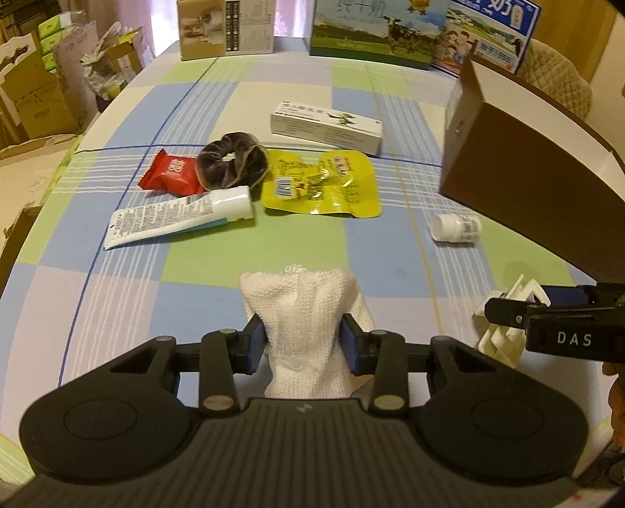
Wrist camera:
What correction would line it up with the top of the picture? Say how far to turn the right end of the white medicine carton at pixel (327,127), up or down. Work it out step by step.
Ends: right (383,141); left (270,115)
Result: Turn it up by 13 degrees.
